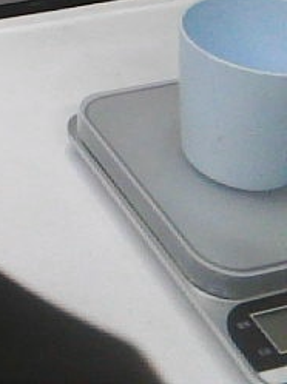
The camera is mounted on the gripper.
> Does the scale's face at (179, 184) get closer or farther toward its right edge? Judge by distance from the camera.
farther
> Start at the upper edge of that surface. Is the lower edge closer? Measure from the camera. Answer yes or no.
yes
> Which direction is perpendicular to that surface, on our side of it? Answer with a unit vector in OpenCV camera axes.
(0.10, -0.72, -0.68)
